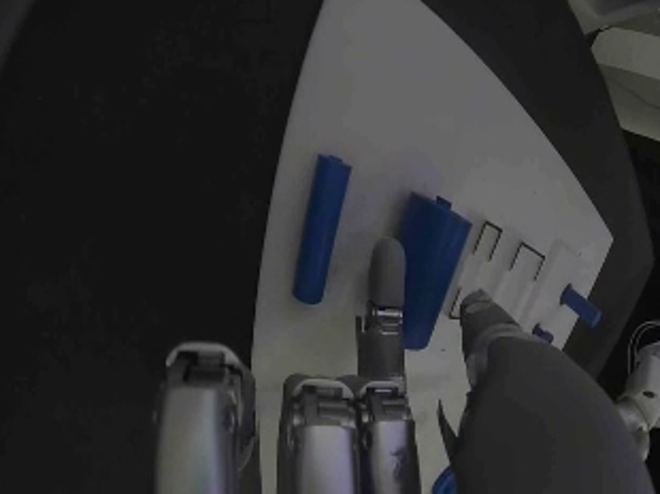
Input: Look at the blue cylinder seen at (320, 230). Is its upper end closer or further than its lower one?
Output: Closer.
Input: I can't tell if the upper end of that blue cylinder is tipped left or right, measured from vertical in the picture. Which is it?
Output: Right.
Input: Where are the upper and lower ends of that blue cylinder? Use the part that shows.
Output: (337, 158) and (305, 303)
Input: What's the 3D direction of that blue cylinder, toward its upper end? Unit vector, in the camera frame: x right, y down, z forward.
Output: (0.26, -0.93, -0.26)
